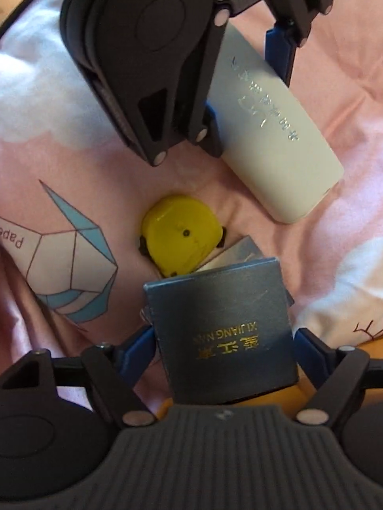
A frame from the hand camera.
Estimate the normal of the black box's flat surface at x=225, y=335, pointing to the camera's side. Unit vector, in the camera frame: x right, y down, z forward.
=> x=0.08, y=-0.08, z=-0.99
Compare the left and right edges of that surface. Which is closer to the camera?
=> The left edge
